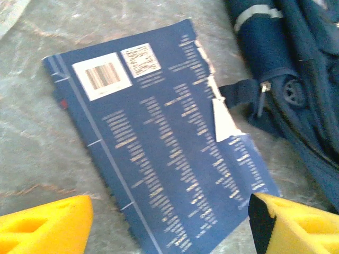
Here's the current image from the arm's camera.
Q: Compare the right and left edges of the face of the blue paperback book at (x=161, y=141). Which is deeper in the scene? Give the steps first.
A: Normal (right, down, forward): (0.40, -0.19, -0.90)
Result: right
